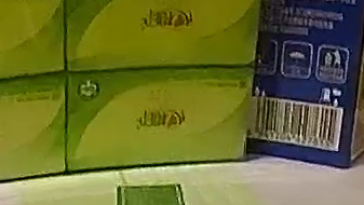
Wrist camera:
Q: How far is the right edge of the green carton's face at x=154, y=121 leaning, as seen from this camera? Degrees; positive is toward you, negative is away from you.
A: -13
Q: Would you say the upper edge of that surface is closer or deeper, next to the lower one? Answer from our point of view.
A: closer
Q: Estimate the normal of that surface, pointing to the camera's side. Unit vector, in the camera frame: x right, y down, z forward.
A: (0.24, 0.21, -0.95)
